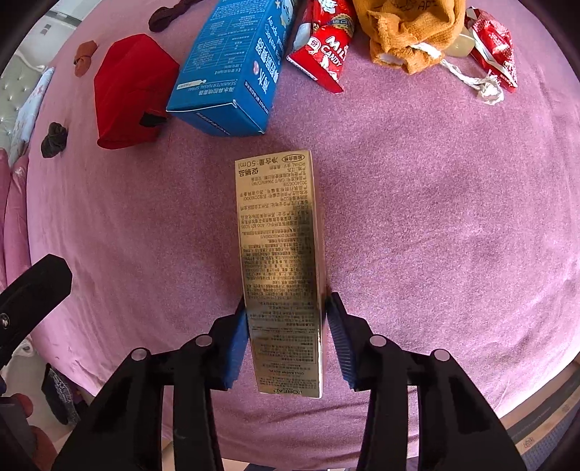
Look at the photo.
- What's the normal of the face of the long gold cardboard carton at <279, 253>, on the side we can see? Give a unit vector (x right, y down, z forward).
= x=-0.22, y=0.04, z=-0.97
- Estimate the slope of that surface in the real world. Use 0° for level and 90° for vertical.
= 2°
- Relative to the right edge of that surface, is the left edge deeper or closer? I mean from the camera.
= deeper
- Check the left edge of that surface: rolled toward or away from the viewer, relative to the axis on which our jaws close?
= away from the viewer
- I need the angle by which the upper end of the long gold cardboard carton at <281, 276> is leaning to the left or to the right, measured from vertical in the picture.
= to the left by 4°
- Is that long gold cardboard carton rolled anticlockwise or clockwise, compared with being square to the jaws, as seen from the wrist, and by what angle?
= anticlockwise by 3°
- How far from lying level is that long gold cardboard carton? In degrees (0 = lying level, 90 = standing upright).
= 2°
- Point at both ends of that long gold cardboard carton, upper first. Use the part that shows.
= <274, 151> and <290, 400>
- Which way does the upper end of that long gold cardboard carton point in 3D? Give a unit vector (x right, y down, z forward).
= x=-0.06, y=-1.00, z=-0.02
